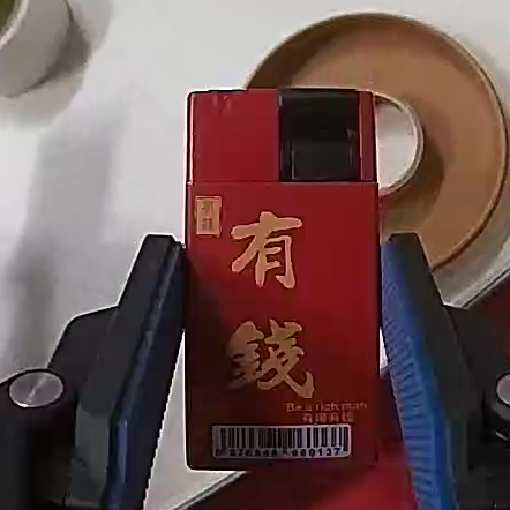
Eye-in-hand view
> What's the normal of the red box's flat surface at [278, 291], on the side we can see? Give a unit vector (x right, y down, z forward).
(-0.02, 0.02, -1.00)
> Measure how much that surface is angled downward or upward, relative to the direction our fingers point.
28° up
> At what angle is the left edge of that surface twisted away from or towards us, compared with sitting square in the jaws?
1° towards
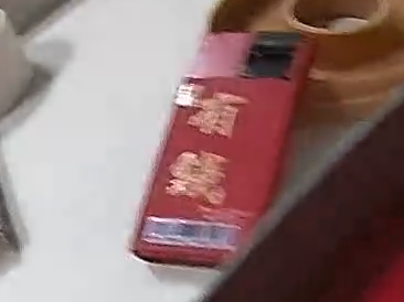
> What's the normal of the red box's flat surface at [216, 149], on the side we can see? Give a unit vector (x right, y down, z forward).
(-0.33, -0.48, -0.82)
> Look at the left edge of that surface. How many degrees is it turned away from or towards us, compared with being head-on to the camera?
21° away
